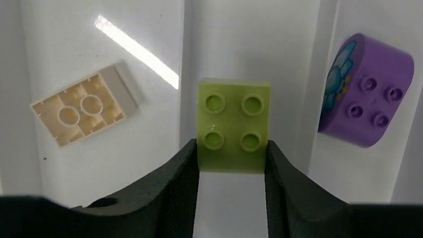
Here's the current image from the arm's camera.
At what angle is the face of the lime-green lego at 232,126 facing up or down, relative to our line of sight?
Down by 15 degrees.
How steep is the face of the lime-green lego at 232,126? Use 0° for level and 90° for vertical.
6 degrees.
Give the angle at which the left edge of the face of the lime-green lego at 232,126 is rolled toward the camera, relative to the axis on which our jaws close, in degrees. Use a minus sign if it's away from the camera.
0
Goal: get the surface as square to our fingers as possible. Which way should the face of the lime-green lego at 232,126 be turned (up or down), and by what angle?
Turn it down by 38 degrees.
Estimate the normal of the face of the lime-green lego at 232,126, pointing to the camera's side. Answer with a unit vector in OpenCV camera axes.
(-0.12, 0.24, -0.96)
